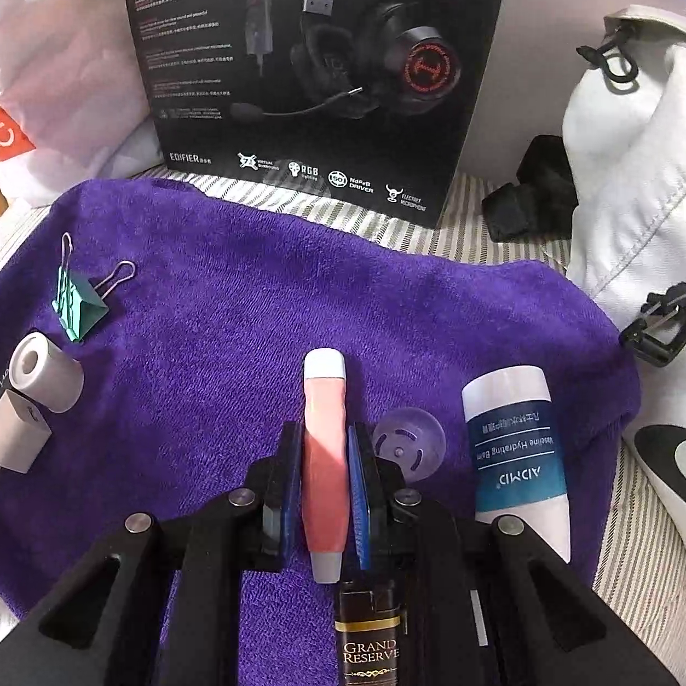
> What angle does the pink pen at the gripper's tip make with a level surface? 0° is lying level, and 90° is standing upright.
1 degree.
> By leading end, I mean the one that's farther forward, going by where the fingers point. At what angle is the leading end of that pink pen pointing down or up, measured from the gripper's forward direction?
49 degrees up.
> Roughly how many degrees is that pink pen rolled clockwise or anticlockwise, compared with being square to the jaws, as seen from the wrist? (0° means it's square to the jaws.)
2 degrees anticlockwise.
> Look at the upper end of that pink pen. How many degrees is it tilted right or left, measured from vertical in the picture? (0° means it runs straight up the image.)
1 degree left.
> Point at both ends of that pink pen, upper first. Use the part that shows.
<323, 348> and <329, 583>
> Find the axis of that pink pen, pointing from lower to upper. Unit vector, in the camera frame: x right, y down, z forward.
x=-0.05, y=-0.89, z=0.45
